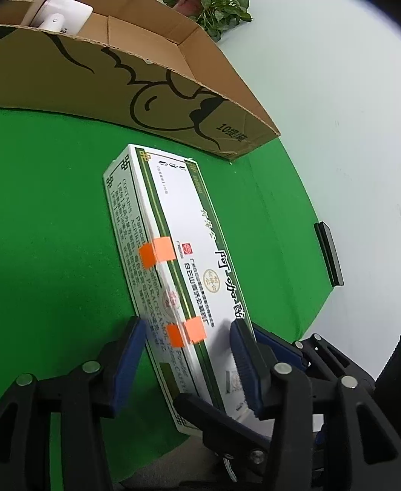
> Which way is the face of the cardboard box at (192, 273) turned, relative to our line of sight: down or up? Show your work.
Normal (right, down, forward): (0.67, -0.34, -0.66)
Result: up
